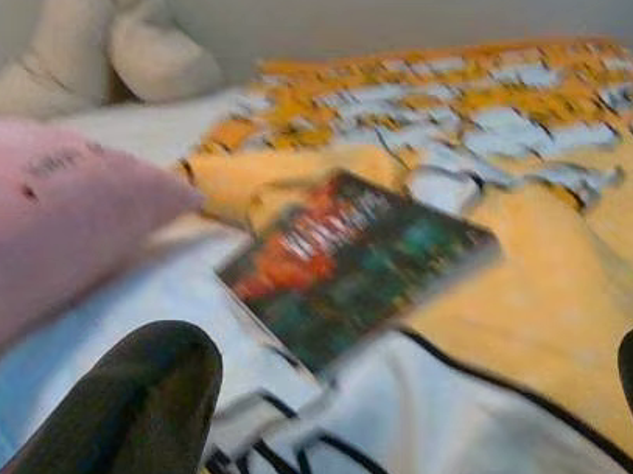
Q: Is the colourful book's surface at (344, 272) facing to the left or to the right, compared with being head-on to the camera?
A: Left
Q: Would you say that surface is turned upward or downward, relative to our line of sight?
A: Up
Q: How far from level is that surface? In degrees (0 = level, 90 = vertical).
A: 21 degrees
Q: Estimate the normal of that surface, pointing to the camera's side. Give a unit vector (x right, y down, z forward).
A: [-0.48, -0.76, -0.44]
